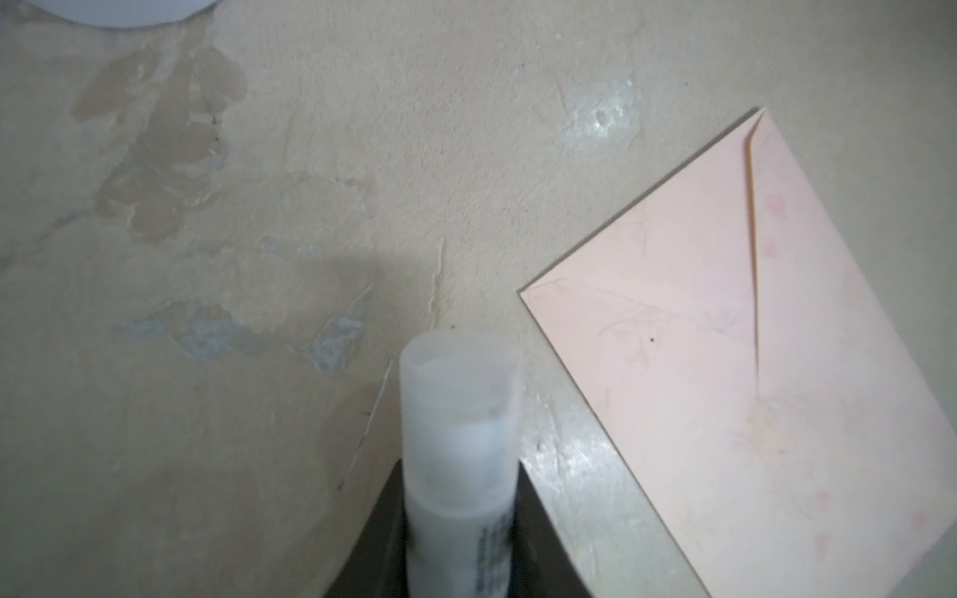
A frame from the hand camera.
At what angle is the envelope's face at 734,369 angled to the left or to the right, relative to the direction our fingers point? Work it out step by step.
Normal (right, down, forward): (0.17, -0.01, -0.99)
Fingers: (-0.06, -0.47, 0.88)
Result: to the right by 6°

